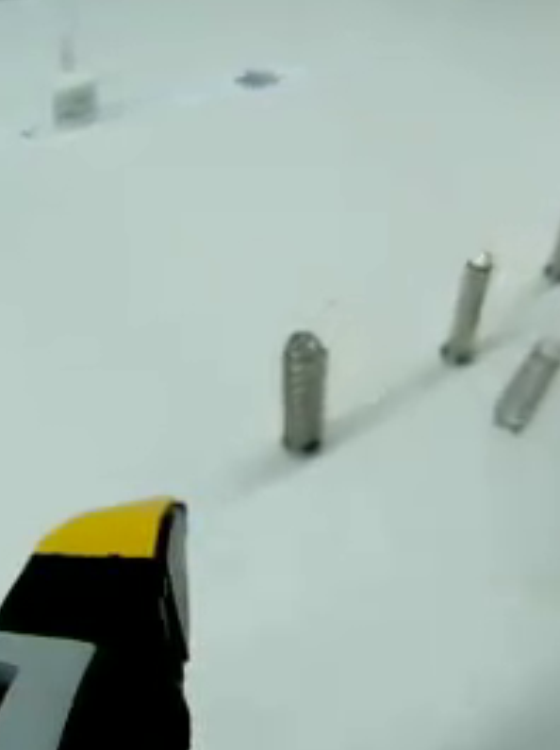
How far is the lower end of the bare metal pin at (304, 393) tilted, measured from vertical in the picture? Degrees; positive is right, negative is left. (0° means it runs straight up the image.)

-1

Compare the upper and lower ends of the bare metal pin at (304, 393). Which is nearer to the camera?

Upper

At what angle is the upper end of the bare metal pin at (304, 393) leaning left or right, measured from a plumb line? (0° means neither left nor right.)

0°

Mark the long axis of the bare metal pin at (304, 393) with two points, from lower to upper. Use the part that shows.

(304, 454) and (305, 332)

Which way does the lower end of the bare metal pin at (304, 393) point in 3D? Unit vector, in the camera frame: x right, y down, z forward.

(0.01, 0.67, 0.74)

